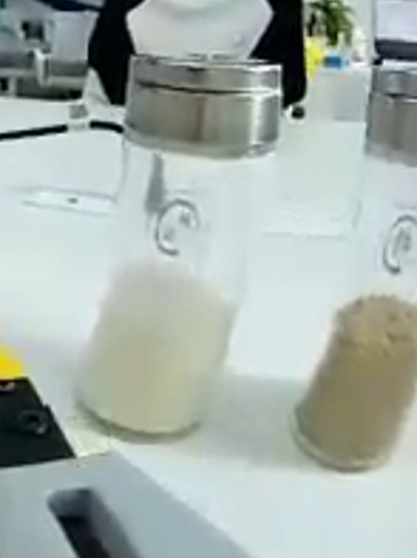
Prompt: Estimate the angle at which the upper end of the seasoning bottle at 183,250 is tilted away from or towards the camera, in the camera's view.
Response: Towards by 22°

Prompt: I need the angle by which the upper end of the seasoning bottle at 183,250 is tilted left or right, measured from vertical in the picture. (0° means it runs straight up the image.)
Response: Right by 10°

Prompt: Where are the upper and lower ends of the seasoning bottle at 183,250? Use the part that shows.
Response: 203,60 and 133,435

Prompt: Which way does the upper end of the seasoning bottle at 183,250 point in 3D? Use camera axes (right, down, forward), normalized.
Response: [0.16, -0.91, -0.37]

